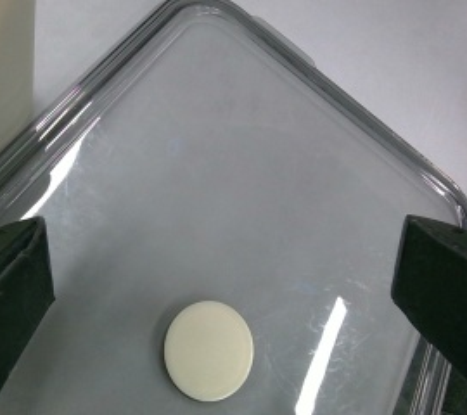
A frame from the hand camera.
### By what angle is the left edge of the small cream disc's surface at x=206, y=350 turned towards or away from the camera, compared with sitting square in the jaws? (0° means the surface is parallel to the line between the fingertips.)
19 degrees towards the camera.

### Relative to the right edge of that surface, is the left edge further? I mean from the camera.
No.

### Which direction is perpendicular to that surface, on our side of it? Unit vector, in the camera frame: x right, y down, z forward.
x=0.44, y=-0.29, z=-0.85

